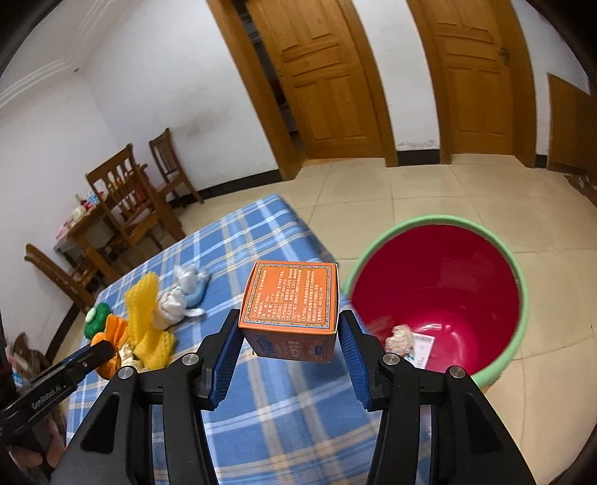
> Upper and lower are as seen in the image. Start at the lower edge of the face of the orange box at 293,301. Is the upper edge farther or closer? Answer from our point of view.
Farther.
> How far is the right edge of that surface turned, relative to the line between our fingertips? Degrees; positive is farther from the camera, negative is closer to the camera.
-5
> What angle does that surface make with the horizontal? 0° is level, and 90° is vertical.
19 degrees.
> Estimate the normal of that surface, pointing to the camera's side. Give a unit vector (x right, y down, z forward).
(-0.07, -0.66, -0.75)
